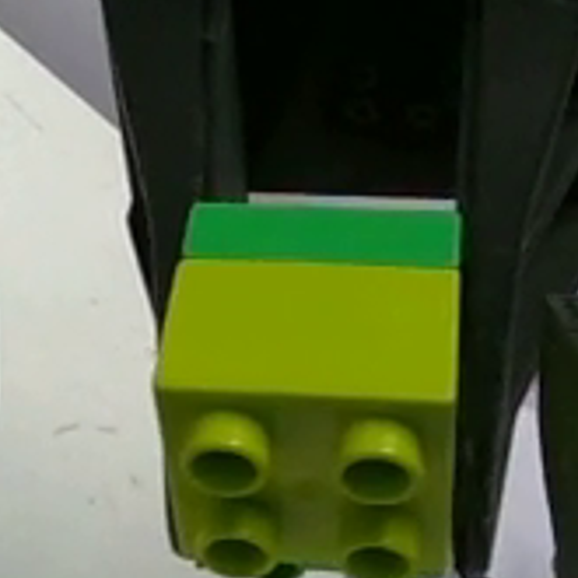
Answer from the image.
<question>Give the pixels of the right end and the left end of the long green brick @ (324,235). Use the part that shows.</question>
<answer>(460,240) and (188,230)</answer>
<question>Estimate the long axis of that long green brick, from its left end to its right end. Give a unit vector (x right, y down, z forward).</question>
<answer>x=1.00, y=0.04, z=-0.09</answer>
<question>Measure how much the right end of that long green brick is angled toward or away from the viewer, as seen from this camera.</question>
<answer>toward the viewer by 4°</answer>
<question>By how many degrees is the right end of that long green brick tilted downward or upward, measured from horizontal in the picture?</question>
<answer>downward by 2°</answer>
